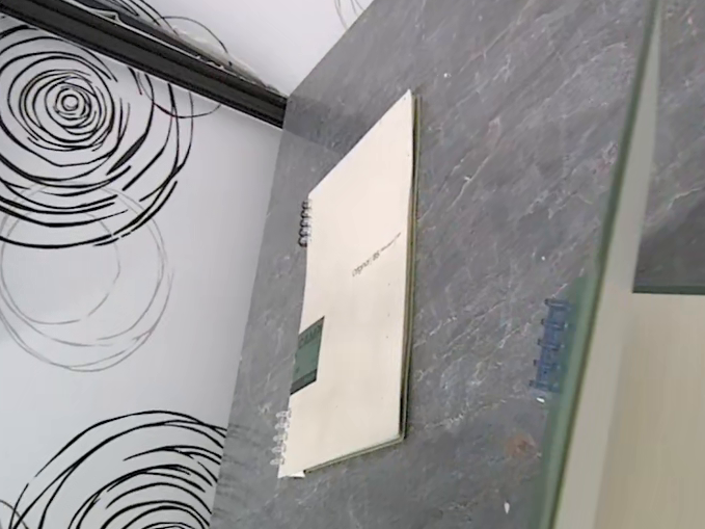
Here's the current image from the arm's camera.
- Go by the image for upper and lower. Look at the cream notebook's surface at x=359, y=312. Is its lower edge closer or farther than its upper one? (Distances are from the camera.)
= Closer.
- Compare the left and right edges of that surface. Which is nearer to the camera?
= The right edge.
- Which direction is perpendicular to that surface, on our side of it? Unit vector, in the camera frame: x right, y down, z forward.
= [-0.87, -0.28, -0.40]
